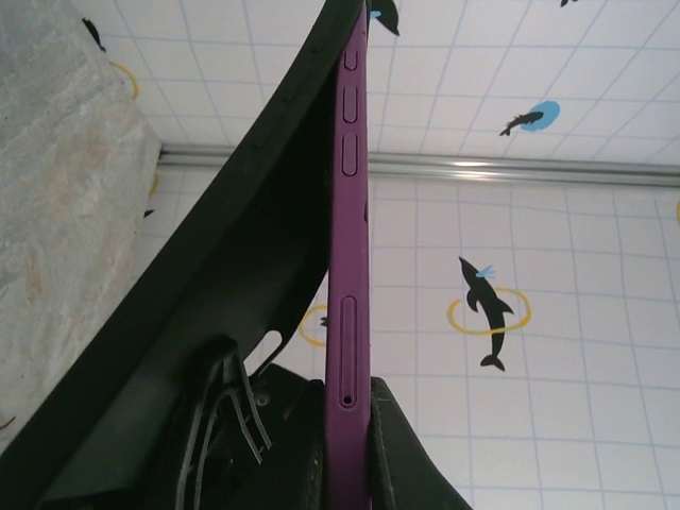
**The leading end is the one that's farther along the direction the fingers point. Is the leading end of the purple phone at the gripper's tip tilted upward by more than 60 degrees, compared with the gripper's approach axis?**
Nope.

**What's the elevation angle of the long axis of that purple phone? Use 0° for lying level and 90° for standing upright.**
2 degrees.

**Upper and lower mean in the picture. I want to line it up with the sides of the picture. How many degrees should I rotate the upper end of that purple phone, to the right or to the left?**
Turn it left by 1 degree.

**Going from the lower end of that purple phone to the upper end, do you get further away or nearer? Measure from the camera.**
Further away.

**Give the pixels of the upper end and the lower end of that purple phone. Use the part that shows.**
350,6 and 346,509

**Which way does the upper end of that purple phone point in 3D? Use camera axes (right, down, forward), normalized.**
[0.02, -0.93, 0.37]

